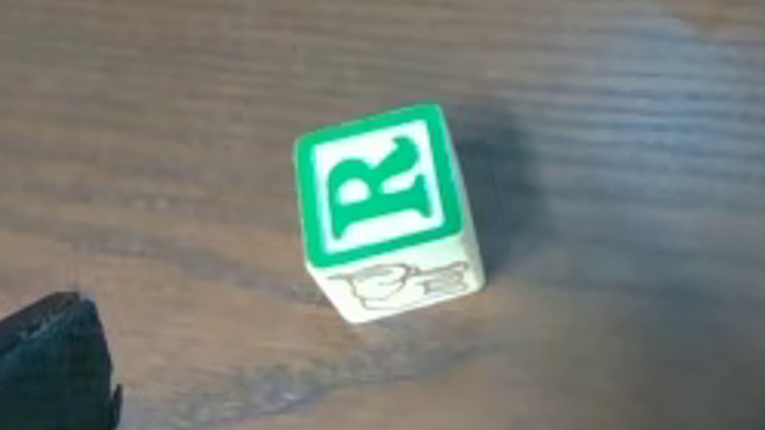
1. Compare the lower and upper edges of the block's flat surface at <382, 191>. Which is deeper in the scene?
The upper edge.
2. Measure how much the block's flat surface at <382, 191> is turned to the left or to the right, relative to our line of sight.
14 degrees to the left.
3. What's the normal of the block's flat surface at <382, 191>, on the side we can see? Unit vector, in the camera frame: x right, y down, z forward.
x=-0.22, y=-0.38, z=-0.90
